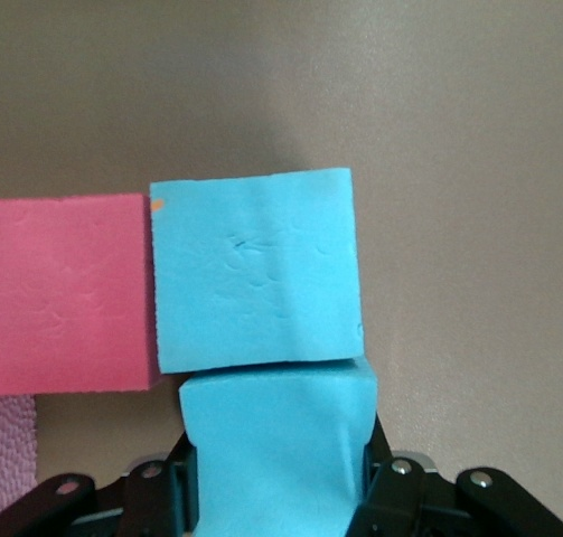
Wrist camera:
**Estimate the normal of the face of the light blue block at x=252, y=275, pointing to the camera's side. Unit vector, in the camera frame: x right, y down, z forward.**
[-0.05, -0.07, -1.00]

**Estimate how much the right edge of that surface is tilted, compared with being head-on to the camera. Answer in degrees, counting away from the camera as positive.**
-7

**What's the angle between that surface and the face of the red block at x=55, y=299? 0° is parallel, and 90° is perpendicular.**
1 degree

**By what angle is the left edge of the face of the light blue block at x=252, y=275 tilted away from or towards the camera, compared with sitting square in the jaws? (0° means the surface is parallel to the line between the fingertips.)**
Towards by 1 degree

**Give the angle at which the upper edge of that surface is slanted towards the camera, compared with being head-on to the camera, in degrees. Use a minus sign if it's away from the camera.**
-3

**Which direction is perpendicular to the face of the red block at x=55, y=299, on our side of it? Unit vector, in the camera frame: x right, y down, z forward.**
[-0.04, -0.05, -1.00]

